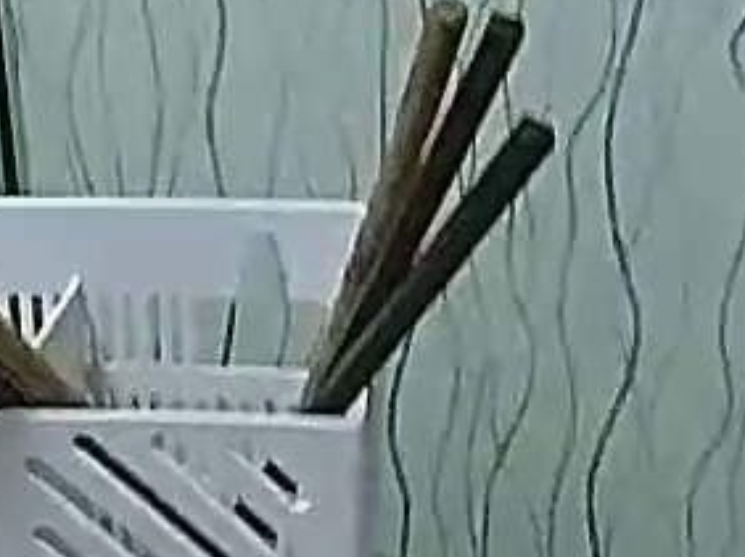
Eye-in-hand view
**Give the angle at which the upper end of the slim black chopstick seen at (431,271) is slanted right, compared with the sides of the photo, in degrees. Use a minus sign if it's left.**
38

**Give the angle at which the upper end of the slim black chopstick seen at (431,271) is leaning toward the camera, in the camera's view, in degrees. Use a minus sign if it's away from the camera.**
42

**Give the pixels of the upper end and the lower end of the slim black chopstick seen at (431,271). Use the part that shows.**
(547,123) and (314,418)

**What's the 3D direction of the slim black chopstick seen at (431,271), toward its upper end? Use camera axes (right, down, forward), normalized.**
(0.45, -0.59, -0.67)

